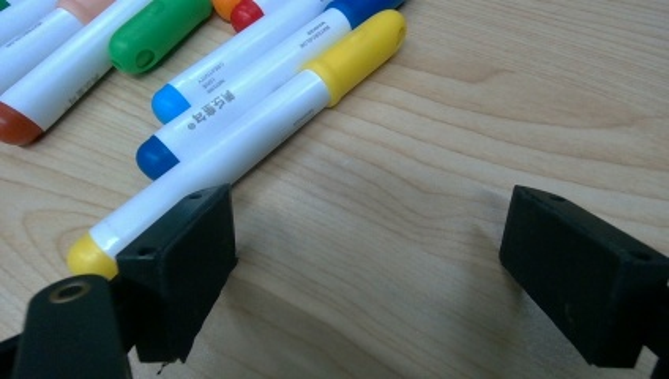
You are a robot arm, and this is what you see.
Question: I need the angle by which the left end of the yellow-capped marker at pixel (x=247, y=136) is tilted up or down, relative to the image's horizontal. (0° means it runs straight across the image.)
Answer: down by 37°

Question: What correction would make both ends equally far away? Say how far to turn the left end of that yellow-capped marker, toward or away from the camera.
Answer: turn it away from the camera by 17°

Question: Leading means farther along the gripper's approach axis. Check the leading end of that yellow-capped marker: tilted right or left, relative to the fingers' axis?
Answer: right

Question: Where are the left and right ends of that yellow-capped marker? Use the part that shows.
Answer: (x=70, y=268) and (x=404, y=21)

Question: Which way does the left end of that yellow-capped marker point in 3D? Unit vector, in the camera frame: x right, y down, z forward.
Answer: (-0.71, 0.63, -0.32)

